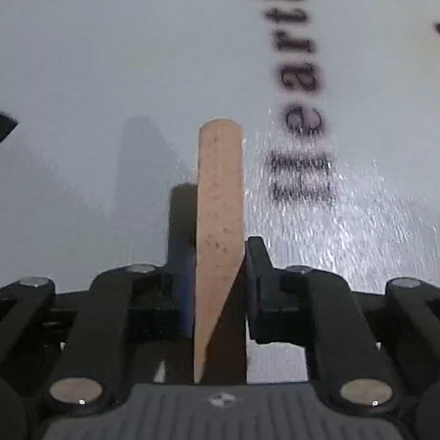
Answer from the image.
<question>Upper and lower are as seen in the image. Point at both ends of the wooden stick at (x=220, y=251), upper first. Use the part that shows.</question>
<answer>(x=217, y=119) and (x=222, y=383)</answer>
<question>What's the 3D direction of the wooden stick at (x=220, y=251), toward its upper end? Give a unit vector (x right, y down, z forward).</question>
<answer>x=-0.02, y=-0.94, z=0.35</answer>
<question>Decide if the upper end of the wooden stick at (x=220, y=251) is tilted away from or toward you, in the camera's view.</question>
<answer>away</answer>
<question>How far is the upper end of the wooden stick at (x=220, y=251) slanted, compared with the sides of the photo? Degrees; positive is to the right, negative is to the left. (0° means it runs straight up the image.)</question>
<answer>-1</answer>
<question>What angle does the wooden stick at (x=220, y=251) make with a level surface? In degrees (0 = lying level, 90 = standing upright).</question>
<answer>6 degrees</answer>
